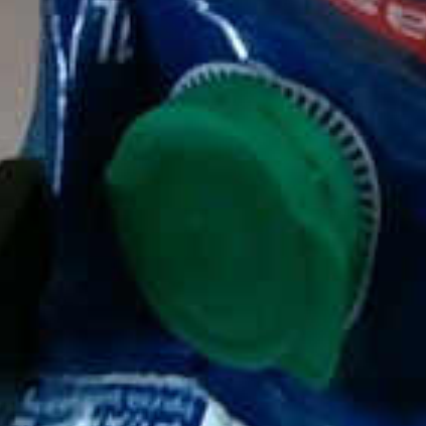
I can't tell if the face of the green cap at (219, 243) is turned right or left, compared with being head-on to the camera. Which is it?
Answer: Left.
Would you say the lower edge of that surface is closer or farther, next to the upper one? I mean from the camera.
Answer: Farther.
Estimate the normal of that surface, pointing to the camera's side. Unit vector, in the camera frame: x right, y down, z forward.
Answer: [-0.49, 0.47, -0.73]
